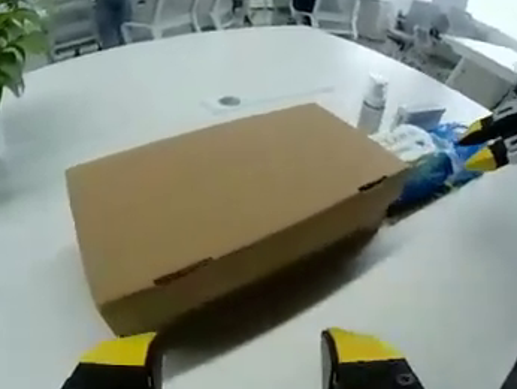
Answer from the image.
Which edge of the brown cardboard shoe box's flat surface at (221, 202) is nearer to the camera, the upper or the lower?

The lower edge.

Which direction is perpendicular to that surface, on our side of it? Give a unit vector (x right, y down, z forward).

[0.07, -0.74, -0.67]

